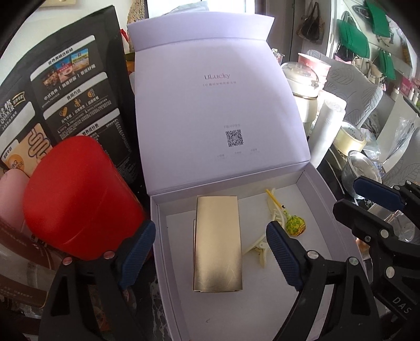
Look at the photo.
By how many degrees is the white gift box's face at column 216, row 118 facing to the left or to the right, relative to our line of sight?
To the right by 9°.
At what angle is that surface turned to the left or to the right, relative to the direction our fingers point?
To the right by 5°.
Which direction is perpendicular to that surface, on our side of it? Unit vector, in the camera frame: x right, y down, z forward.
x=0.11, y=-0.06, z=-0.99
